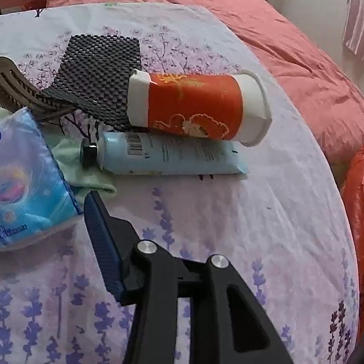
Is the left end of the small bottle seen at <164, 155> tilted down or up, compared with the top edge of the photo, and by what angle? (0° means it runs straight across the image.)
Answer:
3° up
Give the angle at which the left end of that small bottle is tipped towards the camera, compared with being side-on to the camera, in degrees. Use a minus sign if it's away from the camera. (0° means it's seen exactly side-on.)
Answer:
28
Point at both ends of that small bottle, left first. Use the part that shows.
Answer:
<80, 151> and <247, 158>
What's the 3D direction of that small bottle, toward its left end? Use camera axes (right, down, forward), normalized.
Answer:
(-0.87, -0.02, -0.49)
